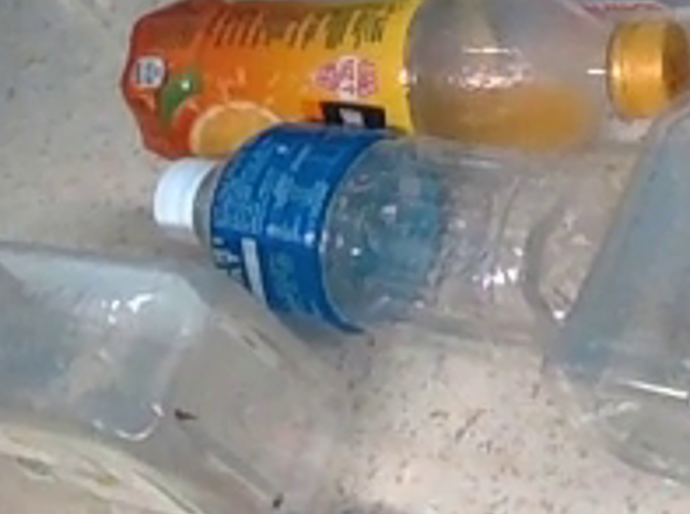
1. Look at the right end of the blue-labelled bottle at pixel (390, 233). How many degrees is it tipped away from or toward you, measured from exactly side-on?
31° toward me
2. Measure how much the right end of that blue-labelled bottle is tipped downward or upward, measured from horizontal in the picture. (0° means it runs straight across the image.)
7° downward
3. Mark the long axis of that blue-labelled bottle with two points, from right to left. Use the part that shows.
(622, 261) and (156, 205)
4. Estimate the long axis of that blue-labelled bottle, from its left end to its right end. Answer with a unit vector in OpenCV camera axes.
x=0.84, y=0.11, z=-0.53
